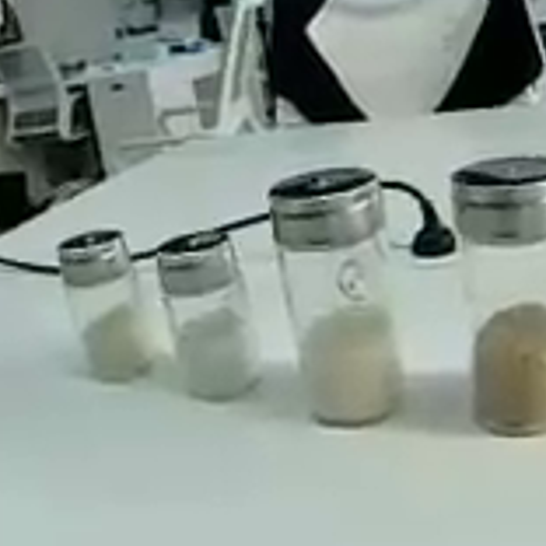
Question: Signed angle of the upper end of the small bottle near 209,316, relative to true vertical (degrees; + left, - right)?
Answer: -2

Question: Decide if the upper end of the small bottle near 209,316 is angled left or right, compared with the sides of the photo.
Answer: left

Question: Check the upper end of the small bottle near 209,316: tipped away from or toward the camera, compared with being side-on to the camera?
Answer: toward

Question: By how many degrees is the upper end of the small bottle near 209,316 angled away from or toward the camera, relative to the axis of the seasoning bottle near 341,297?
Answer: 0°

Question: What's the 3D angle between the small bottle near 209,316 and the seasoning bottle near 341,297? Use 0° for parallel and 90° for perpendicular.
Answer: 2°

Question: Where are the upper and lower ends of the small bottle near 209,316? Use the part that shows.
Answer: 194,233 and 226,399

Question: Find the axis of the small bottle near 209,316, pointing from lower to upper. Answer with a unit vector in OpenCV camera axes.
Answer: x=-0.14, y=-0.93, z=-0.33

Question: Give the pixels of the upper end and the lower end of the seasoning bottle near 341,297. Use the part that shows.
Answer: 319,170 and 362,424

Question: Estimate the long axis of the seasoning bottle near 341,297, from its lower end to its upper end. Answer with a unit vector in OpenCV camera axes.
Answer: x=-0.18, y=-0.93, z=-0.33

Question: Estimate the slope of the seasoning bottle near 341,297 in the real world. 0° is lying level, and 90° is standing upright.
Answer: 89°

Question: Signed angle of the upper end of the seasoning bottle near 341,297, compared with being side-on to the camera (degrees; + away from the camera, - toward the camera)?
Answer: -23

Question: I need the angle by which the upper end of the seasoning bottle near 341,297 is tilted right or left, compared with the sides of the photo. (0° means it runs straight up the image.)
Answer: 10° left

